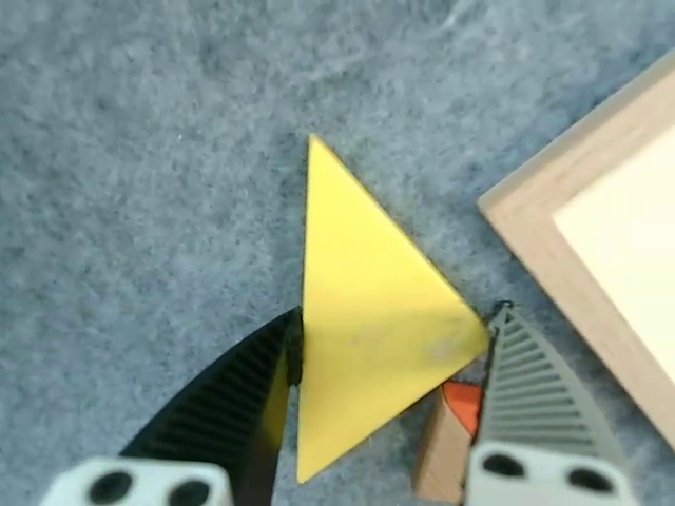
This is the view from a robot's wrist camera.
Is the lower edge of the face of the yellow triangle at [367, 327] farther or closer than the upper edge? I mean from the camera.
Farther.
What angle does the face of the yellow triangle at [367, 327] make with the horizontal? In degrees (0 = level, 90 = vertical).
5°.
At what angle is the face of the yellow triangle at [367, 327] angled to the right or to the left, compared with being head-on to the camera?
Left by 4°.
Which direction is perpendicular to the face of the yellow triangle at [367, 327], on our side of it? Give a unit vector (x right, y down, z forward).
(-0.11, 0.33, -0.94)
